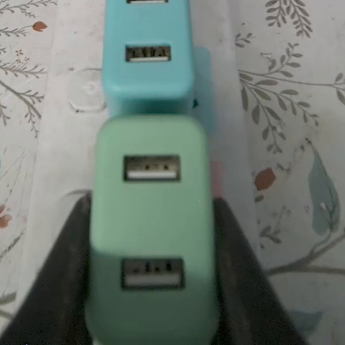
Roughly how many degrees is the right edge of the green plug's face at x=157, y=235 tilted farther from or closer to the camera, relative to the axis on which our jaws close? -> 3 degrees closer
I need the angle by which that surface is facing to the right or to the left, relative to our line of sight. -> 2 degrees left
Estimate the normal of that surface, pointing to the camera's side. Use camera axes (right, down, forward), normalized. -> [0.00, -0.13, -0.99]
